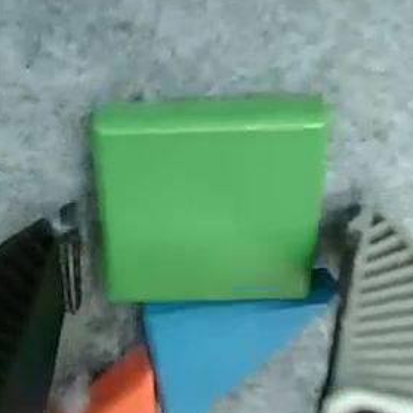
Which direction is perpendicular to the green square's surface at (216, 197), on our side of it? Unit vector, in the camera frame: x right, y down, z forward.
(0.09, 0.56, -0.82)
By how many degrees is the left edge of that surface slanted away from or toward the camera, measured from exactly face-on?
Toward by 7°
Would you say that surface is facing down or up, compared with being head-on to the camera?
Down
